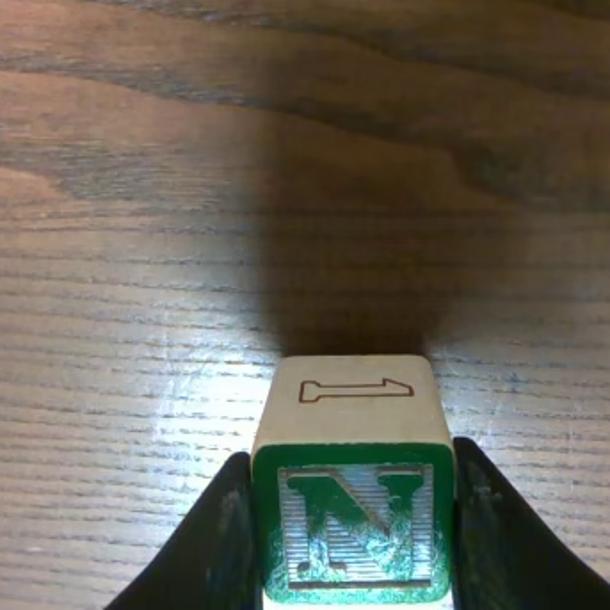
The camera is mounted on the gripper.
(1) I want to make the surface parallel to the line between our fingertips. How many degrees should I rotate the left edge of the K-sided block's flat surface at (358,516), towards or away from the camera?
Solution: 0 deg
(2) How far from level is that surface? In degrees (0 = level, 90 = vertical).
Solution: 6 deg
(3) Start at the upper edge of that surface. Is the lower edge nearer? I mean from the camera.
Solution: no
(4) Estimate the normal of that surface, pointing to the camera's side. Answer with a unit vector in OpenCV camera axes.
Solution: (-0.07, 0.17, -0.98)
